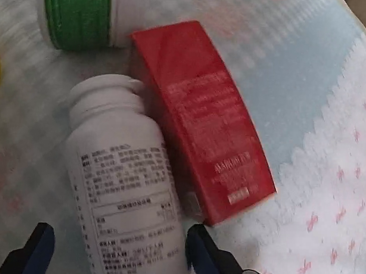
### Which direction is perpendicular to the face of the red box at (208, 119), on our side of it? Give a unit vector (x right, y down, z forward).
x=0.24, y=-0.21, z=-0.95

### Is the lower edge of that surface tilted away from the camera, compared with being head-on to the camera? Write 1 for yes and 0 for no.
0

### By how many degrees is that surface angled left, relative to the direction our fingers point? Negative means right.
1

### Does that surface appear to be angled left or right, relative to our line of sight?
Right

